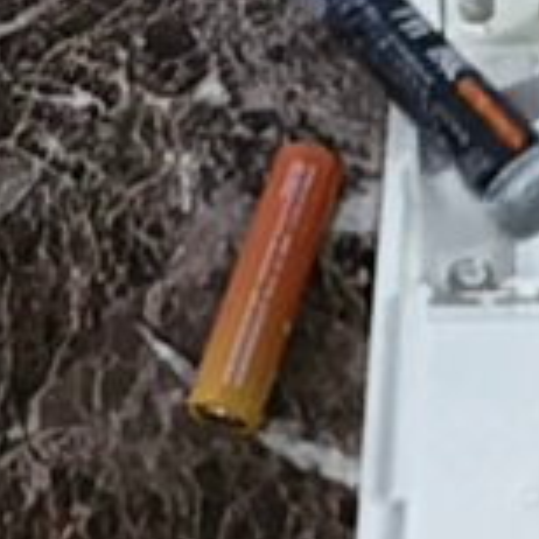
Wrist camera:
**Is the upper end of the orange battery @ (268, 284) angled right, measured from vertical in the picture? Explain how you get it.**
Ends: upper (316, 145); lower (222, 424)
Result: Yep

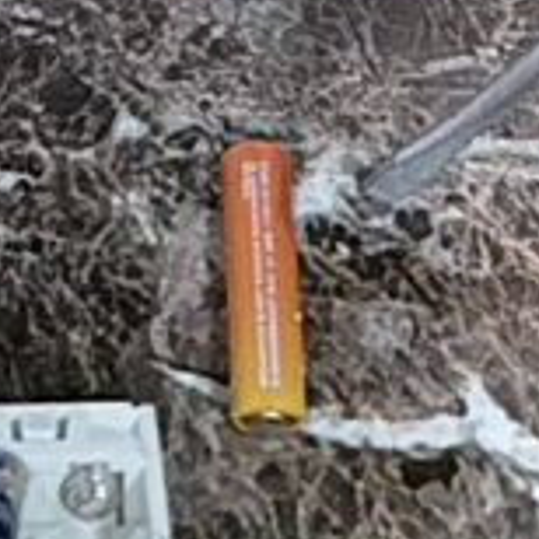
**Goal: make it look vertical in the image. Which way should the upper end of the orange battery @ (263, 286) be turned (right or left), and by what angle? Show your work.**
Ends: upper (254, 144); lower (270, 428)
Result: Turn it right by 3°

